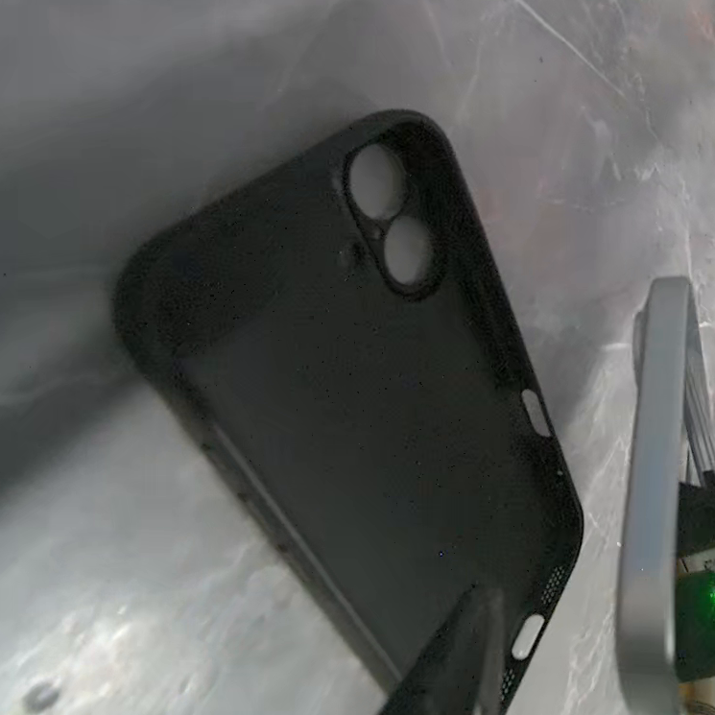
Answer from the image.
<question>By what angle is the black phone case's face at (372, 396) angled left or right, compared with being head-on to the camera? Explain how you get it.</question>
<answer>Normal (right, down, forward): (0.65, 0.09, -0.75)
Result: 42° right</answer>
